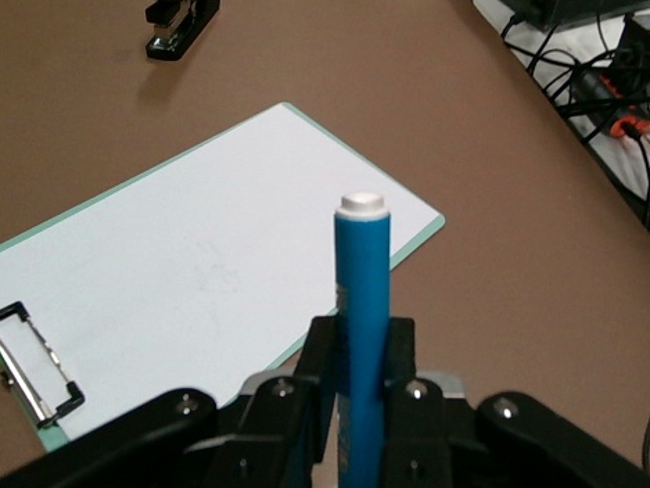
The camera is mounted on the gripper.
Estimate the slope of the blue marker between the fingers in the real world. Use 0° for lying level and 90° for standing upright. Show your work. Ends: lower (359, 487); upper (363, 193)
Axis, upper to lower (right, down, forward): (0.00, 0.97, 0.22)
Up: (-0.01, -0.61, -0.79)
Result: 50 deg
